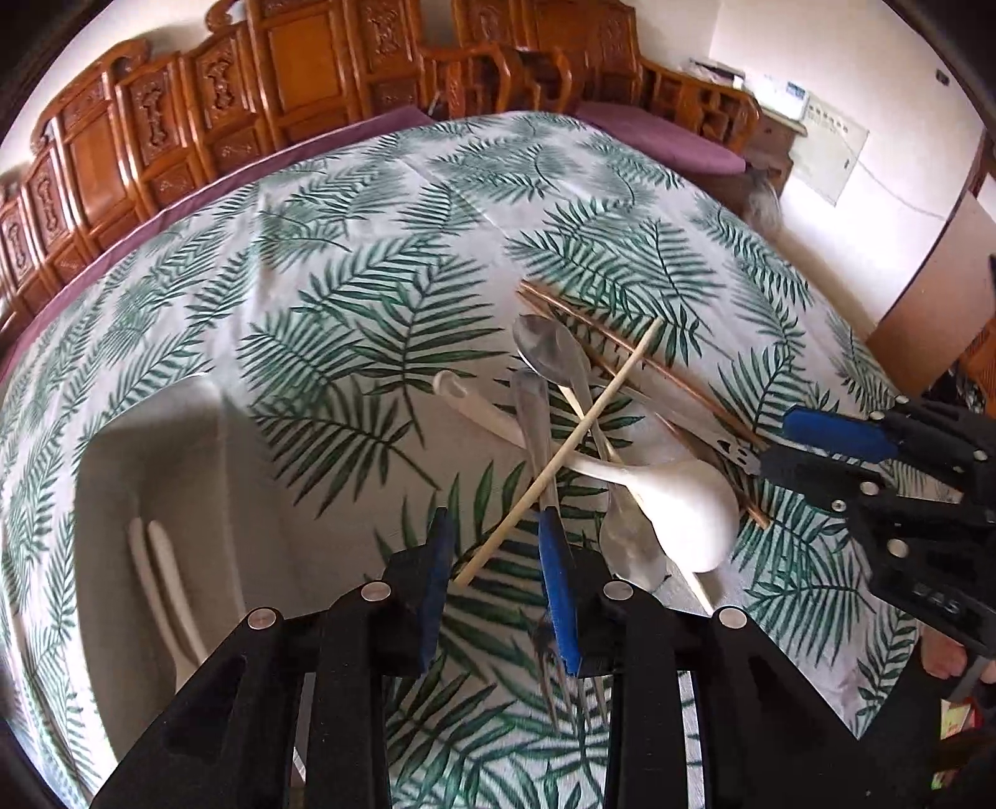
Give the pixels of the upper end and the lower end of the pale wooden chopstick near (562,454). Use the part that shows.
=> (661,319) and (456,584)
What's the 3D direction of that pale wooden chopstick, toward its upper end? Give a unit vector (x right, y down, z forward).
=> [0.63, -0.68, 0.38]
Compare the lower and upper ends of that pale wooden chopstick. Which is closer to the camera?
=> The lower end.
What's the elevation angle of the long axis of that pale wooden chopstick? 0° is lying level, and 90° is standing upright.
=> 3°.
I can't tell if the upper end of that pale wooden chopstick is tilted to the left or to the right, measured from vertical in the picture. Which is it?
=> To the right.
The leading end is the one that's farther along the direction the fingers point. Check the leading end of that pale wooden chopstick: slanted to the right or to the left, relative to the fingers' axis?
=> To the right.
